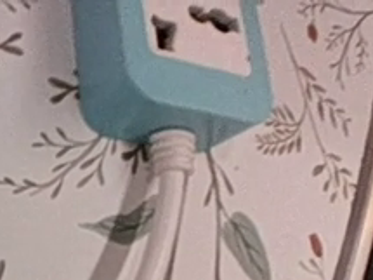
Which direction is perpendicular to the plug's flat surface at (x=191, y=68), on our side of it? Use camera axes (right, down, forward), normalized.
[0.52, -0.29, -0.81]

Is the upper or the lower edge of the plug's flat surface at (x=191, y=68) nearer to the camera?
lower

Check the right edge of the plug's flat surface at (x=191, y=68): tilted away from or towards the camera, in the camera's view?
away

